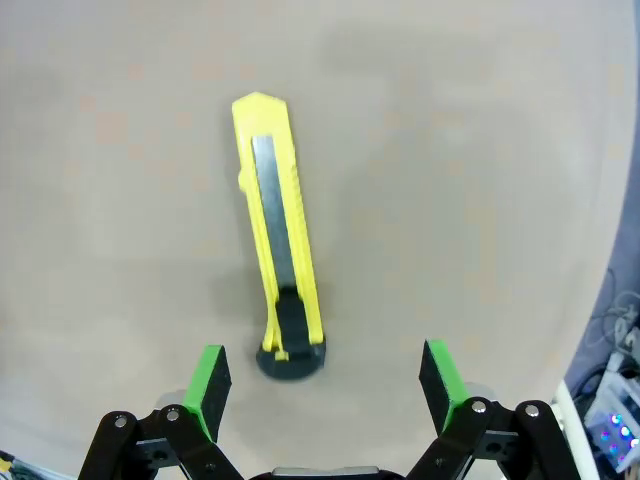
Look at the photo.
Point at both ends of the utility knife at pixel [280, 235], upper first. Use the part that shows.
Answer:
[259, 92] and [305, 378]
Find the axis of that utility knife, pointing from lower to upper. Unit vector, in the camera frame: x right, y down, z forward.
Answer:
x=-0.12, y=-0.94, z=-0.31
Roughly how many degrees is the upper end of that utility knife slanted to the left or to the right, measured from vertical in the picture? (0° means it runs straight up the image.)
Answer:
9° left.
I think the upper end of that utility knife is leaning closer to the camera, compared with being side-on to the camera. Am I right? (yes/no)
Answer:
Yes.
